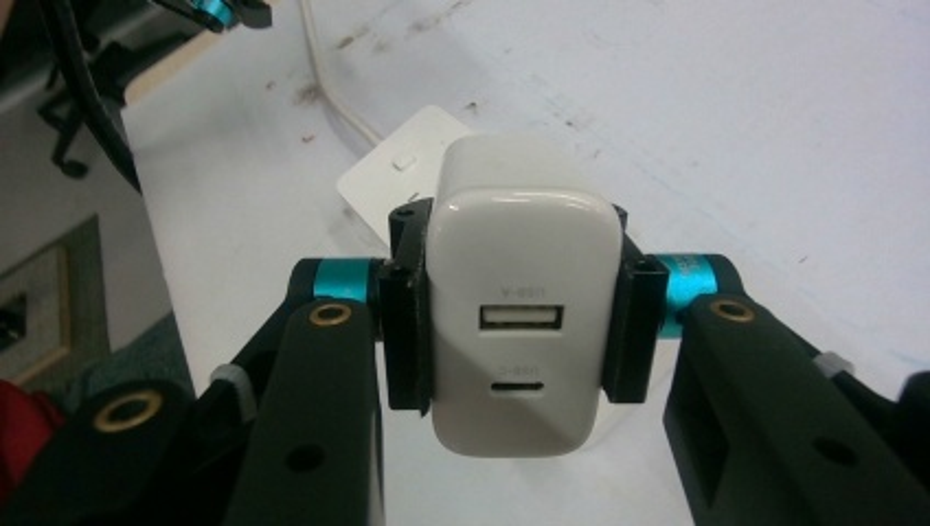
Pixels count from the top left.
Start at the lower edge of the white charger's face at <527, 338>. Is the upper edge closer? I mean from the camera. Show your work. Normal (right, down, forward): (-0.01, 0.38, -0.93)
Result: yes
